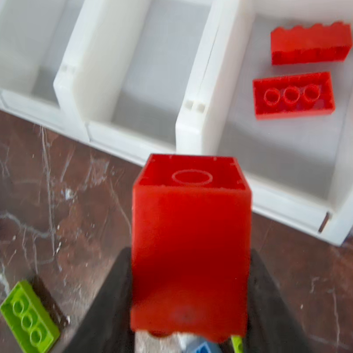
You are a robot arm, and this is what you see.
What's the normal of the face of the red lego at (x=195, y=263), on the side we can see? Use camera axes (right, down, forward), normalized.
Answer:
(-0.09, 0.29, -0.95)
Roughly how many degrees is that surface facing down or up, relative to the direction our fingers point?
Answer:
25 degrees up
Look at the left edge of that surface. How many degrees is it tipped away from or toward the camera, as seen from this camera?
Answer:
2 degrees away from the camera
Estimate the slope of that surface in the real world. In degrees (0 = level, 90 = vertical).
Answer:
21 degrees
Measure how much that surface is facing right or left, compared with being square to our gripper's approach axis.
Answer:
5 degrees left
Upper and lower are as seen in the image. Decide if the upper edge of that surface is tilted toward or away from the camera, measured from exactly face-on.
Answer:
toward the camera
